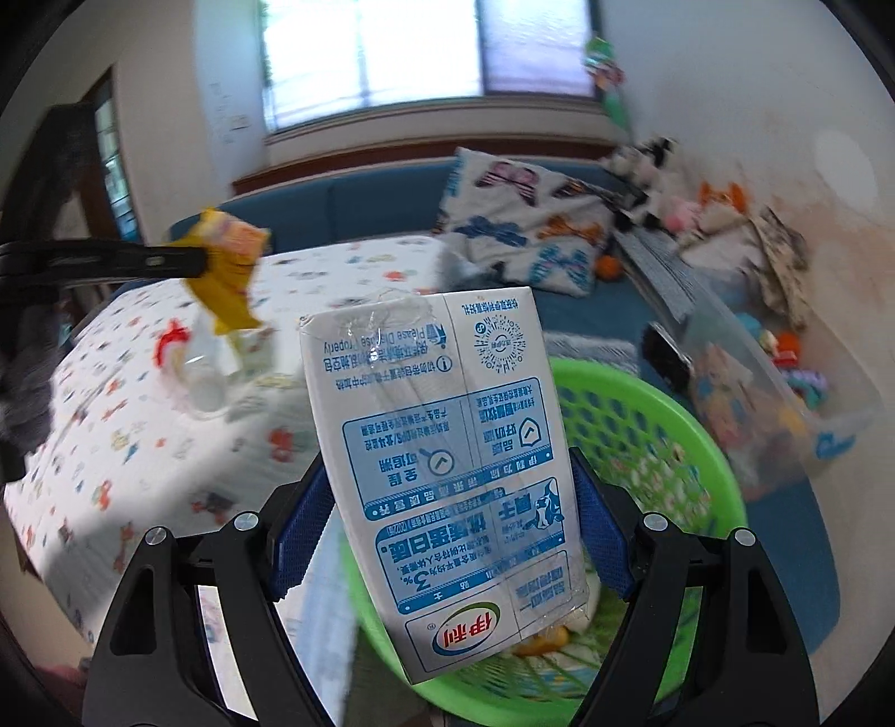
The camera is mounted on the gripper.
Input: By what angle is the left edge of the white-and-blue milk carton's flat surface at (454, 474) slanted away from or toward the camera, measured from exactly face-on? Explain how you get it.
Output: Normal (right, down, forward): (0.35, -0.17, -0.92)
Result: 22° toward the camera
